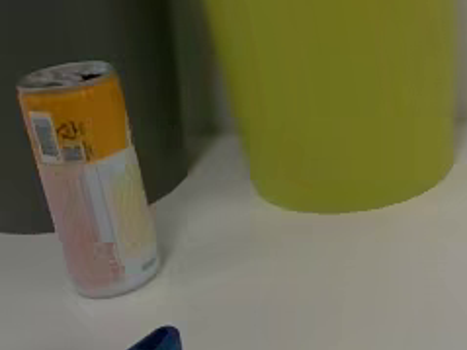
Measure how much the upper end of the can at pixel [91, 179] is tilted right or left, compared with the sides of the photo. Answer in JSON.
{"direction": "left", "degrees": 13}
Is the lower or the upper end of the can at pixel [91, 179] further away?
lower
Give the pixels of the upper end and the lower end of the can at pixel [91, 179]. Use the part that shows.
[64, 63] and [118, 294]
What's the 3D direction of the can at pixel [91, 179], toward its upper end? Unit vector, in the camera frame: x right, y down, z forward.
[-0.16, -0.92, -0.36]
